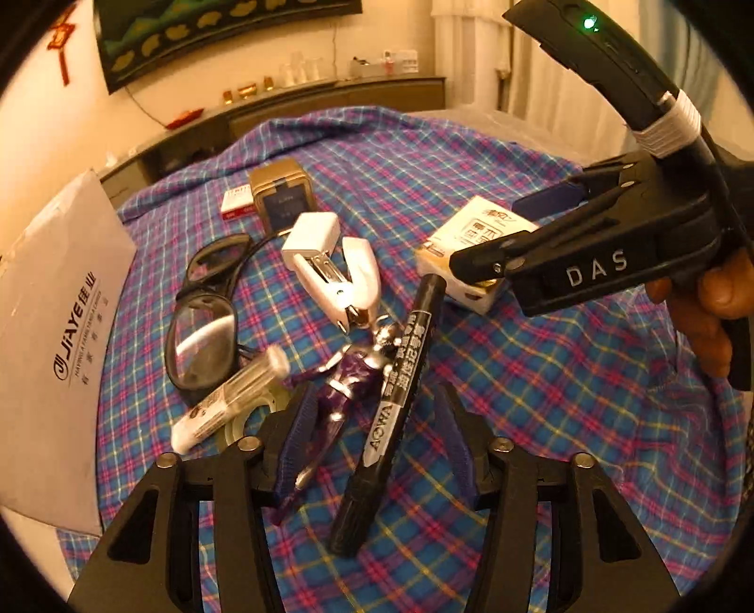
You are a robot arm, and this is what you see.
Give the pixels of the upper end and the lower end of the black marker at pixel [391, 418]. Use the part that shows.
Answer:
[436, 275] and [338, 556]
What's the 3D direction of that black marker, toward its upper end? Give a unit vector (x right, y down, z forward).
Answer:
[0.32, -0.81, 0.48]
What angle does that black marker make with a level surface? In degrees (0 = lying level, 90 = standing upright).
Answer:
6°
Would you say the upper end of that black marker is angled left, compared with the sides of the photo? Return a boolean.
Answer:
false
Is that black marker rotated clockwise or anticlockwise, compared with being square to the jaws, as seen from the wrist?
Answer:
clockwise
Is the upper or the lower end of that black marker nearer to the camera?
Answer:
the lower end
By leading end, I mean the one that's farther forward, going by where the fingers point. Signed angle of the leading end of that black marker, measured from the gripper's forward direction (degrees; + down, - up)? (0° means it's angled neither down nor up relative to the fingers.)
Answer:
-46
